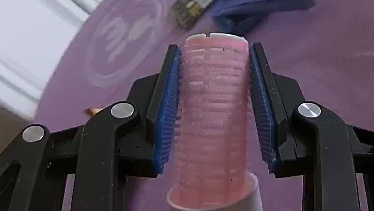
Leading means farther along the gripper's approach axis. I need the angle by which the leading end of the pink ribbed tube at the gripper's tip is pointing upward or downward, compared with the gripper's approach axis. 56° up
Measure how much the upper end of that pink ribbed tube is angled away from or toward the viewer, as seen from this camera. 8° toward
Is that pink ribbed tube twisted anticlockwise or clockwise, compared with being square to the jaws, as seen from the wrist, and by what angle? 6° clockwise
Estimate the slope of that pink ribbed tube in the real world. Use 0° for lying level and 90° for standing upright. 20°
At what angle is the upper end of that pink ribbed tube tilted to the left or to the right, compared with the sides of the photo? 5° right
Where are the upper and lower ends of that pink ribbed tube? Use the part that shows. (219, 33) and (204, 210)
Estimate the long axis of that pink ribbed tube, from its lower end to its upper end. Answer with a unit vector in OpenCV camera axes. [0.09, -0.99, -0.08]
